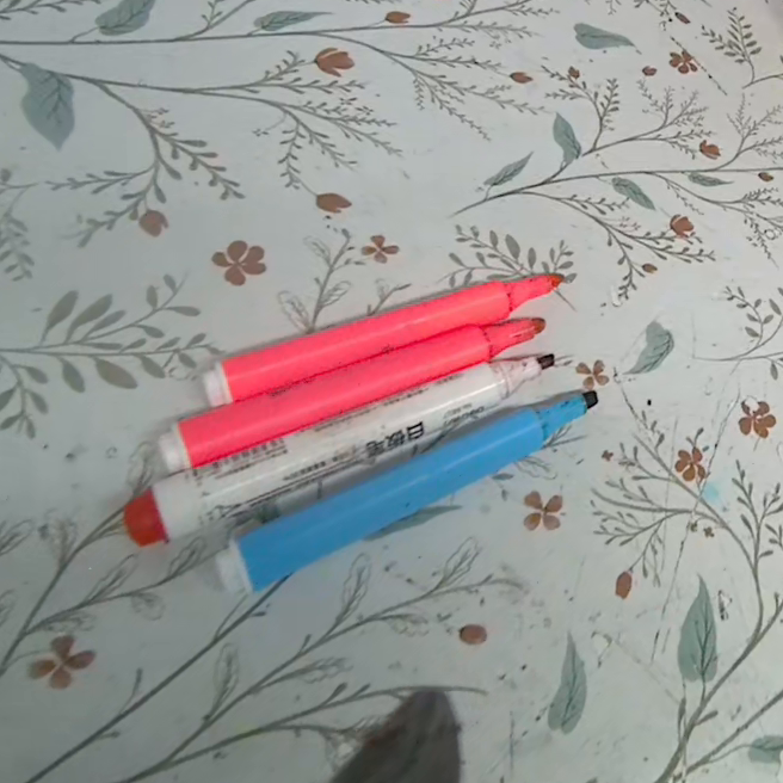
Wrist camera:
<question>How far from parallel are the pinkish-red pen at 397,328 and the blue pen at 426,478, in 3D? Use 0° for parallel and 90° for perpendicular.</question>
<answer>4 degrees</answer>
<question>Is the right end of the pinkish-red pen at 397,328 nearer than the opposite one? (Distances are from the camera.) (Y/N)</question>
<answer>N</answer>
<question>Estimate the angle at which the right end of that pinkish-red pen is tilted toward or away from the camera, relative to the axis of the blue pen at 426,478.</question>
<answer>2 degrees toward</answer>
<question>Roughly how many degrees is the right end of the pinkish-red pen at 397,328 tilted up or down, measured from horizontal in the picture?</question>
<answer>17 degrees up</answer>
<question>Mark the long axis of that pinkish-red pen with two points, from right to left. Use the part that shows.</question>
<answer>560,280 and 205,386</answer>
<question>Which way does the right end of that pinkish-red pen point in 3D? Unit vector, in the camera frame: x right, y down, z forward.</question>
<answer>[0.93, -0.30, 0.19]</answer>
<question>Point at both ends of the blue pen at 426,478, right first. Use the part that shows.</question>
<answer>596,393 and 221,581</answer>
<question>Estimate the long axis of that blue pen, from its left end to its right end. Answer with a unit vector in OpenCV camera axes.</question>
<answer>[0.90, -0.37, 0.22]</answer>
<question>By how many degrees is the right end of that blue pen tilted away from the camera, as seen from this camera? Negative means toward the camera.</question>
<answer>13</answer>
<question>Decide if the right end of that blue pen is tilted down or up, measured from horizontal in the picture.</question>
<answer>Up</answer>
